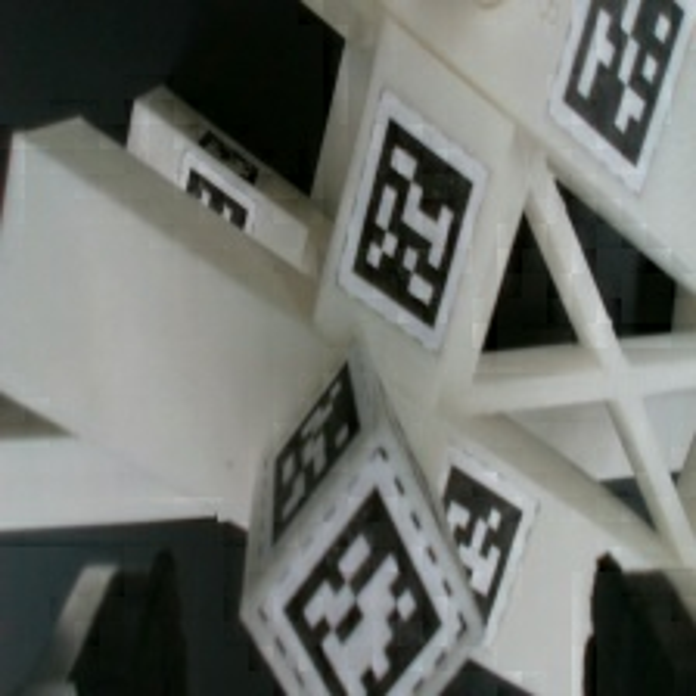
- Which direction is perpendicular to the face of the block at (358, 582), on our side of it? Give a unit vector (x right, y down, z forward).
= [0.10, 0.32, -0.94]
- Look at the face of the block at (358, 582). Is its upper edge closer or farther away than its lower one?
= closer
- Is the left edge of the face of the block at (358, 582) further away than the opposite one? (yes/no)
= no
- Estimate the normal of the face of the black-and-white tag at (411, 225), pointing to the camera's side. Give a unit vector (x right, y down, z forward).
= [0.09, 0.30, -0.95]
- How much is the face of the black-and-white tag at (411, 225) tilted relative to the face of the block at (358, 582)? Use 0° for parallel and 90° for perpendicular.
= 1°
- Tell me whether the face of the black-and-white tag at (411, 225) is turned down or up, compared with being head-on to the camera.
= down
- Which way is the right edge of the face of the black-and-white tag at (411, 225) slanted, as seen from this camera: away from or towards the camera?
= away from the camera
